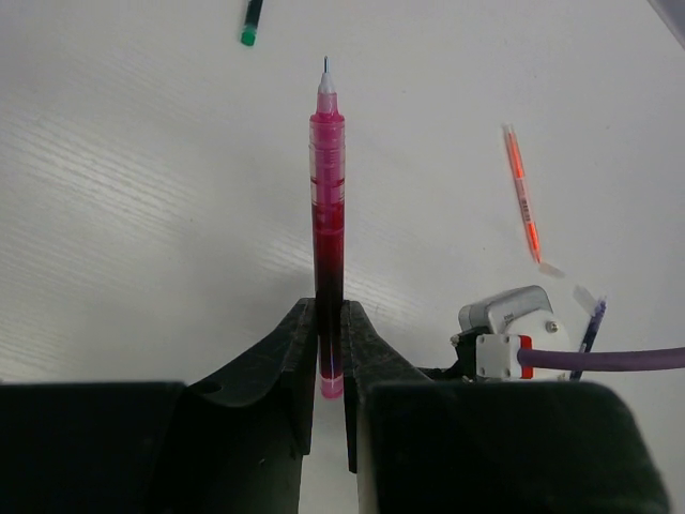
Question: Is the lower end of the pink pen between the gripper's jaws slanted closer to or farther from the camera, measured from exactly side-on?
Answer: Farther from the camera

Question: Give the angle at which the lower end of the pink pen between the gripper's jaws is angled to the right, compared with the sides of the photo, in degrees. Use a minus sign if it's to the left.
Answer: 0

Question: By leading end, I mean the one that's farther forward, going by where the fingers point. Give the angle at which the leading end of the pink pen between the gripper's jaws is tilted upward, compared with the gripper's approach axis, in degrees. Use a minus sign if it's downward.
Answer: 71

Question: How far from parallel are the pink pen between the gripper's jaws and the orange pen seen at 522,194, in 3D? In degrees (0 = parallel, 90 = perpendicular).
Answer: 29 degrees

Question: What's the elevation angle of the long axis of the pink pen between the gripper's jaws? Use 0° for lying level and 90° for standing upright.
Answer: 28 degrees

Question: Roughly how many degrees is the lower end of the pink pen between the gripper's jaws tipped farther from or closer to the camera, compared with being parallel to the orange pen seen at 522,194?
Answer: Farther from the camera by 24 degrees

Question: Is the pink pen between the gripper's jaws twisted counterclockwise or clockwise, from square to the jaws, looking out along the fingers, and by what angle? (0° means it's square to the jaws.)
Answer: Clockwise by 2 degrees

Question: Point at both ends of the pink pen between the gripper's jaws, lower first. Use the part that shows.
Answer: 328,397 and 328,57

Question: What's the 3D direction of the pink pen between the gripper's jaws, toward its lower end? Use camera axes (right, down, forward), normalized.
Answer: [-0.02, 0.86, 0.52]

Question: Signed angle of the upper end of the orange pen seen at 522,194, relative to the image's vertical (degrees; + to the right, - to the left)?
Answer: -12

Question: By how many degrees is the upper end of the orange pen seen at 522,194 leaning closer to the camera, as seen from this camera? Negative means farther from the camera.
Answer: 6

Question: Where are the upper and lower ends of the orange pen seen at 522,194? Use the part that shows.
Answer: 507,125 and 537,263

